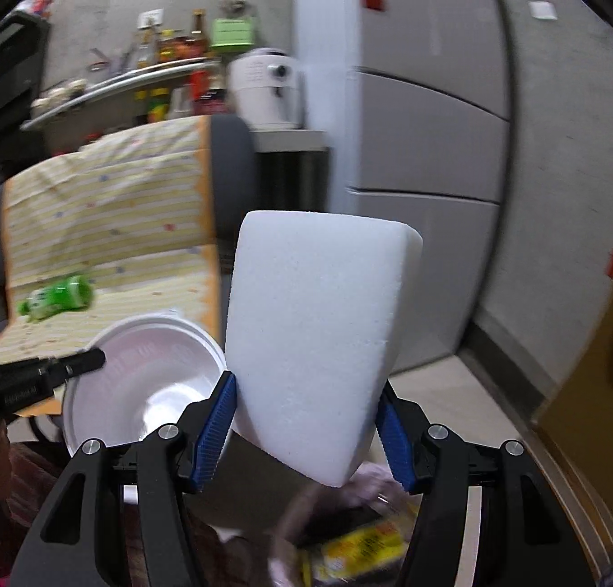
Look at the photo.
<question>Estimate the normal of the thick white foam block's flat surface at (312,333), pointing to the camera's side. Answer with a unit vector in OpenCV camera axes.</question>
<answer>x=-0.48, y=0.02, z=-0.88</answer>
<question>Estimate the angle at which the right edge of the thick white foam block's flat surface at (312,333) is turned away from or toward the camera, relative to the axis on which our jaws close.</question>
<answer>30 degrees toward</answer>
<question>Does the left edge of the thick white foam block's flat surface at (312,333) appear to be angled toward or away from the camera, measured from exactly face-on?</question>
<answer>away</answer>
